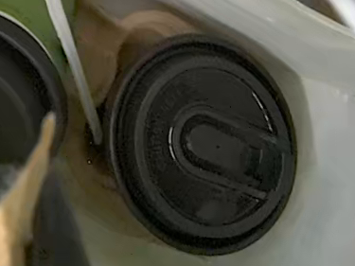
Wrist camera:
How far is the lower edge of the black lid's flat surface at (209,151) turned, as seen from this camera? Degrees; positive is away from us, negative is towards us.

7

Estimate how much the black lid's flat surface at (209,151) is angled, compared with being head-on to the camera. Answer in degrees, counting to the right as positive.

13

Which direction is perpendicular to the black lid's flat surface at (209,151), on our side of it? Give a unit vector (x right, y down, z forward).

(0.18, 0.10, -0.98)

